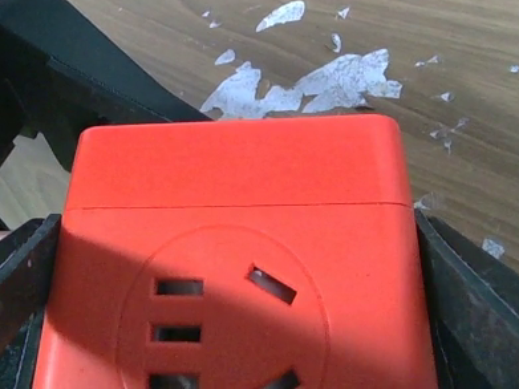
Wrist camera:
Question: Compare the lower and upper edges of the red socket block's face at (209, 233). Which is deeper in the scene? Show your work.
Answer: Normal (right, down, forward): x=-0.11, y=-0.30, z=-0.95
Result: upper

